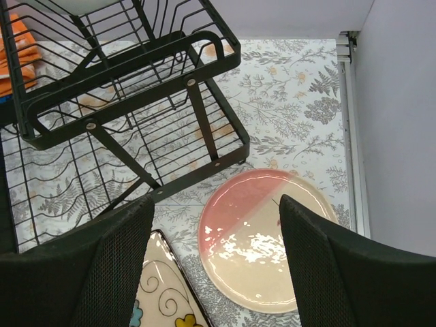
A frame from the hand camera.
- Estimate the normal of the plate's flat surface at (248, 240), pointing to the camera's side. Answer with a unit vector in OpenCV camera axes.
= x=-0.11, y=-0.40, z=-0.91
